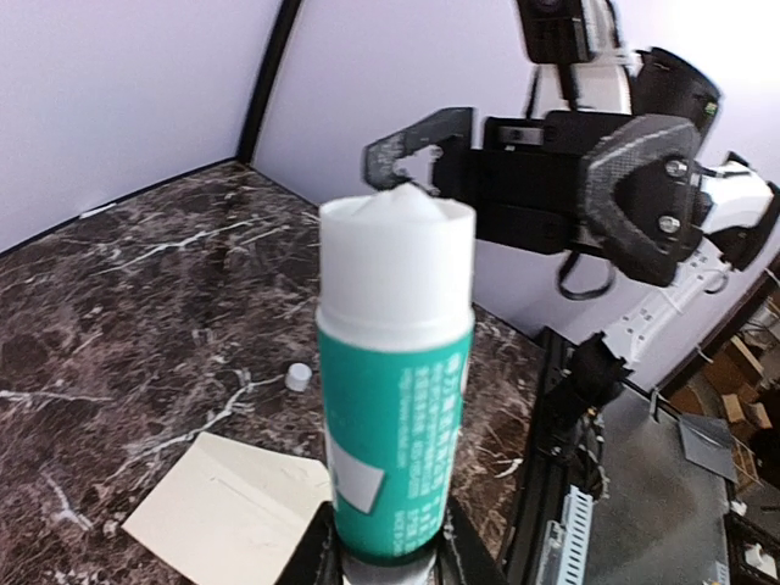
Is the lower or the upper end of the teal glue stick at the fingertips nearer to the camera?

upper

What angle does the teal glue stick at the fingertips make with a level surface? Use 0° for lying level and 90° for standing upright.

61°

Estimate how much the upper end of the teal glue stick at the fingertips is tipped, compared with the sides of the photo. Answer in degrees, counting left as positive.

0

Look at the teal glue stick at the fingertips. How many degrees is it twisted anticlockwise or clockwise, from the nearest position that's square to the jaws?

1° clockwise

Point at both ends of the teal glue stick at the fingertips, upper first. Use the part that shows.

(397, 184) and (393, 565)

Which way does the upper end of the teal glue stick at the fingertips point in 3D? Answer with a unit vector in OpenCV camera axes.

[0.00, -0.94, -0.34]

